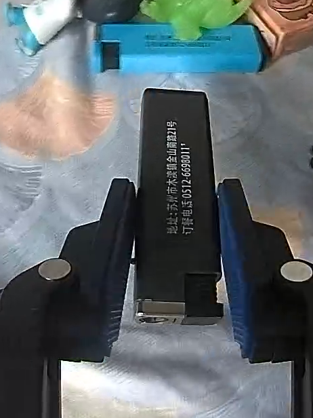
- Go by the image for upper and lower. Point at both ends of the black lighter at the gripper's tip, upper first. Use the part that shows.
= column 180, row 88 and column 176, row 325
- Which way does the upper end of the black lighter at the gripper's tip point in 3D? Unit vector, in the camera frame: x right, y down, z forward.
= x=0.04, y=-0.88, z=0.47
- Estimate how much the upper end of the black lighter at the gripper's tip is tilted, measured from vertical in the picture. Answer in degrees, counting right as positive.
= 1
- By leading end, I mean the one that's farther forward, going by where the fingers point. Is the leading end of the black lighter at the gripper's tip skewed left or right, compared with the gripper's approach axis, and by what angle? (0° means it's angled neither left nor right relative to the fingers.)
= 2 degrees right
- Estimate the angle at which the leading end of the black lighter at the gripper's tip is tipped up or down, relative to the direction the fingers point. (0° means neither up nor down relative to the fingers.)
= 30 degrees up
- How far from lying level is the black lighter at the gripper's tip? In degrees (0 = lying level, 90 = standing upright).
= 7 degrees
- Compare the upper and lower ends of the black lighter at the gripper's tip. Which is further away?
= upper
